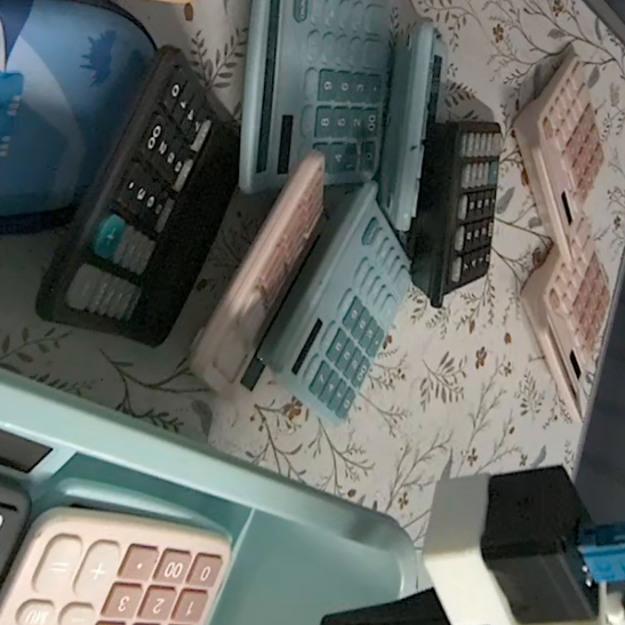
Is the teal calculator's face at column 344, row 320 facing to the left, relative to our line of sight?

no

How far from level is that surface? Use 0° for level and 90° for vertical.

18 deg

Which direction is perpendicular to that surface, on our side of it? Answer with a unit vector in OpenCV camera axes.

(0.80, 0.39, -0.45)

